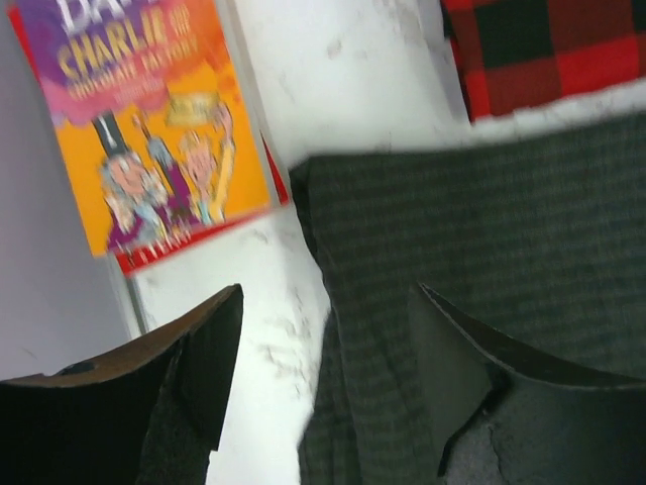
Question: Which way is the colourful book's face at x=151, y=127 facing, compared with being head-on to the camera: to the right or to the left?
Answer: left

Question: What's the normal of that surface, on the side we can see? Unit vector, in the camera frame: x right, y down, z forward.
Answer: x=-0.17, y=0.10, z=-0.98

